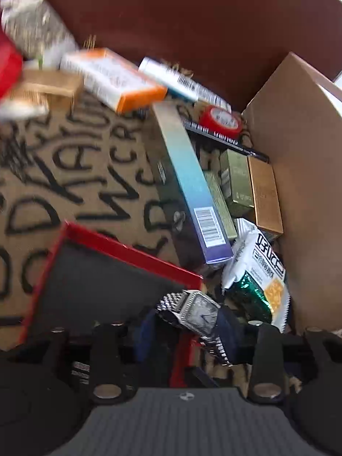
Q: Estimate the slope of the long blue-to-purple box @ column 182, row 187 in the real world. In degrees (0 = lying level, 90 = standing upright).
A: 4 degrees
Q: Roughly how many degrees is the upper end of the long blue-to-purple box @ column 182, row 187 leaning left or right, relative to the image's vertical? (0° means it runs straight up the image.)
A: Left by 18 degrees
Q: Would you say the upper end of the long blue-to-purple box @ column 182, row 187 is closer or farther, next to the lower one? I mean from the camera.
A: Farther
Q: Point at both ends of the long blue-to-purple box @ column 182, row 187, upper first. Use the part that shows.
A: column 154, row 103 and column 209, row 271
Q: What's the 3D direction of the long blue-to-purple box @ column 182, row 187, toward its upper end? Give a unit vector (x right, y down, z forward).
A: x=-0.27, y=-0.91, z=0.31
